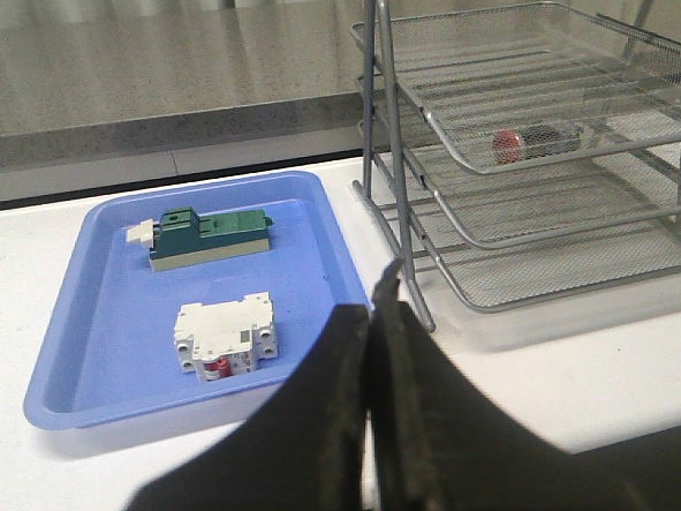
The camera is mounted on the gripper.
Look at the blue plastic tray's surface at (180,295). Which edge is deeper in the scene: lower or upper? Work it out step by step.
Normal (right, down, forward): x=-0.07, y=-0.81, z=-0.58
Result: The upper edge
